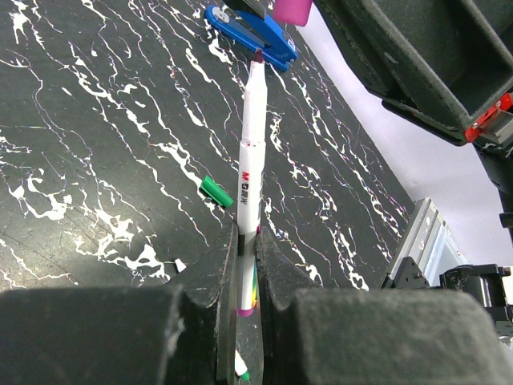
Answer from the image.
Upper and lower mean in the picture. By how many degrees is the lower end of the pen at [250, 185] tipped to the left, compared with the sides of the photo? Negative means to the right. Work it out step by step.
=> Ends: lower [242, 316]; upper [258, 50]
Result: 3
